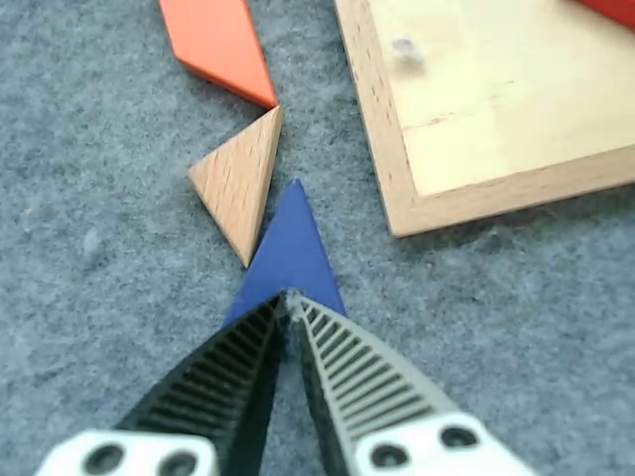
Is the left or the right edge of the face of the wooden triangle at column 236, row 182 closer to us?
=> Right.
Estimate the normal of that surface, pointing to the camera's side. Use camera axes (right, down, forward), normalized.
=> (-0.11, -0.05, -0.99)
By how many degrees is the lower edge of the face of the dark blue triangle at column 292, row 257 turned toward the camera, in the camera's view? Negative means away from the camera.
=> 2
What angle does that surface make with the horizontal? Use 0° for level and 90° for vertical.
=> 2°.
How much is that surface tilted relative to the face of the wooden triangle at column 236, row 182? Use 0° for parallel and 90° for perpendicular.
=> 2°.
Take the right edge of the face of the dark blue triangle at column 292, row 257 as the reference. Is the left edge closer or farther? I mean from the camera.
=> Farther.
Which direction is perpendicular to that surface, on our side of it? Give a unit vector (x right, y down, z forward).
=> (-0.11, -0.08, -0.99)
